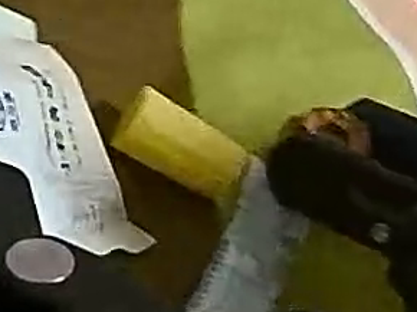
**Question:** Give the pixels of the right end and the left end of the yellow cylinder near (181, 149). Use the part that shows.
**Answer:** (245, 185) and (117, 112)

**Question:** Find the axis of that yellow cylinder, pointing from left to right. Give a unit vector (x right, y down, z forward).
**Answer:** (0.79, 0.46, 0.42)

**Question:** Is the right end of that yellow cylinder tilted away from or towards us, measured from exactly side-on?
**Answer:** Away.

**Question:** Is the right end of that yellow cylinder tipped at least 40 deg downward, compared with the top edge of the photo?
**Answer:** No.

